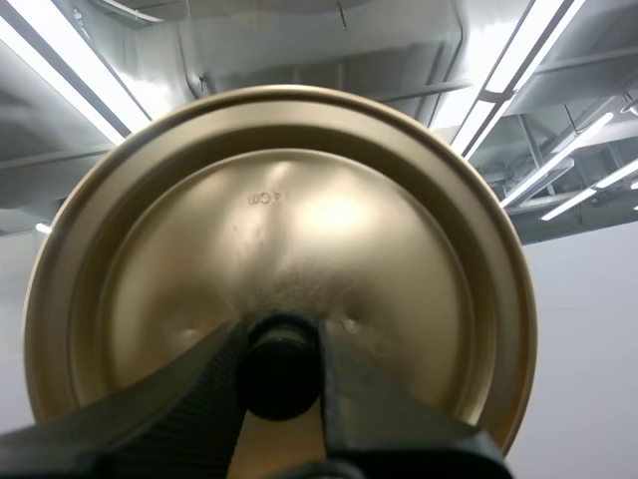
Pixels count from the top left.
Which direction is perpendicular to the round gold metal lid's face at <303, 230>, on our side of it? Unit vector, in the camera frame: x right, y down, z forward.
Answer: x=-0.01, y=-0.03, z=-1.00
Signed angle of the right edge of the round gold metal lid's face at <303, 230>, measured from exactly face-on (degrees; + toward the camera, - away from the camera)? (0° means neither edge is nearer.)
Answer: 3
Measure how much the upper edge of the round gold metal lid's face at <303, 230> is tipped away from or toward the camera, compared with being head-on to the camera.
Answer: away by 3°
